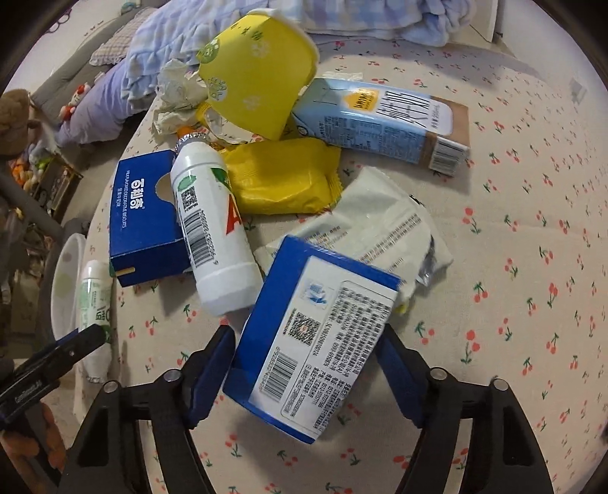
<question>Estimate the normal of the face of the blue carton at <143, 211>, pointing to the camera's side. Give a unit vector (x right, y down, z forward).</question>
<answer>[0.38, -0.46, -0.80]</answer>
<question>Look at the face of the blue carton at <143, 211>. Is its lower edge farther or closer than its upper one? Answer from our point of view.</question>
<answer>closer</answer>
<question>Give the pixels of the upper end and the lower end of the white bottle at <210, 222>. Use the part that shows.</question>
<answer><191, 133> and <238, 310></answer>
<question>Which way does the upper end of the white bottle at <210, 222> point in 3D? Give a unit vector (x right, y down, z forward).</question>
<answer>[-0.33, -0.94, 0.09]</answer>
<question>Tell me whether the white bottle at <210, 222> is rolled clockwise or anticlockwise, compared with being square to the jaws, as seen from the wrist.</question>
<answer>anticlockwise</answer>
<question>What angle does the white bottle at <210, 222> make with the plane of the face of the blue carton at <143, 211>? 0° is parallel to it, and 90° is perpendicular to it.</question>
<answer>14°</answer>
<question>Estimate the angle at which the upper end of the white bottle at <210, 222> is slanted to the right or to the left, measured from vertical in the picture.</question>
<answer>15° to the left</answer>
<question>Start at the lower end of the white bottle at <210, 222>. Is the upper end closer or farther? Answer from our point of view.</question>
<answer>farther</answer>
